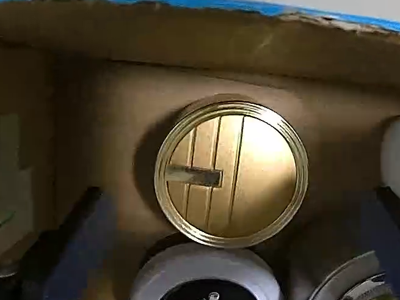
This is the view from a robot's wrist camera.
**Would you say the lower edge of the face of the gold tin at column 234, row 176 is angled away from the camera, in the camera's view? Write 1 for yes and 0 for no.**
1

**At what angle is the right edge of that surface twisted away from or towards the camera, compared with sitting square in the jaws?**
Away from the camera by 7 degrees

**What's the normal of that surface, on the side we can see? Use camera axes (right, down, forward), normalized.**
(0.03, 0.25, -0.97)

